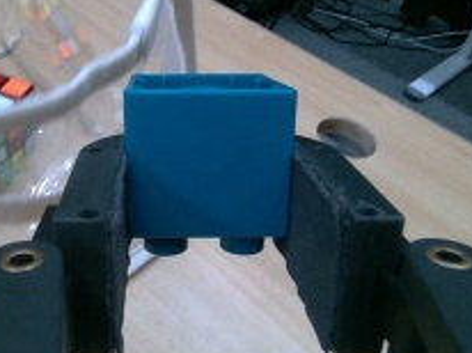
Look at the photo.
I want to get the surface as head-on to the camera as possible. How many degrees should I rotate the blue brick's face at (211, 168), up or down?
turn it 17° up

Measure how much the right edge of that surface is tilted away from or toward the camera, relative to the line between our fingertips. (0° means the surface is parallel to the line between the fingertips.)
0°

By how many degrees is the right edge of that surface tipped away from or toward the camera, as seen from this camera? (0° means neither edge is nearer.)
6° away

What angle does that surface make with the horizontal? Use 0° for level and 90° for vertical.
61°

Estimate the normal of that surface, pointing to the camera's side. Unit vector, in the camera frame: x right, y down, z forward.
x=0.15, y=0.30, z=-0.94

